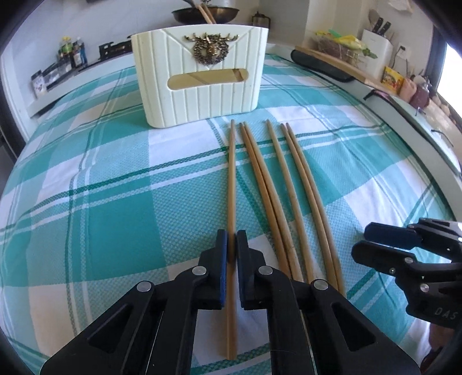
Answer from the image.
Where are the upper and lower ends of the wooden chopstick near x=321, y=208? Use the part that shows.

x=286, y=123 and x=341, y=296

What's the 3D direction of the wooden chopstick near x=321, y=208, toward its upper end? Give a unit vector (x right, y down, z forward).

(-0.05, -0.80, 0.60)

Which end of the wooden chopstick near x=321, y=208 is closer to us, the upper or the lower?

Lower.

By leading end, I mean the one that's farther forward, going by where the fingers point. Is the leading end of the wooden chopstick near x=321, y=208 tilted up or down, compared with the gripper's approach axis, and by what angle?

39° up.

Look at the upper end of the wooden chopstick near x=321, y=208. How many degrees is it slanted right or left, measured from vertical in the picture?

18° left.

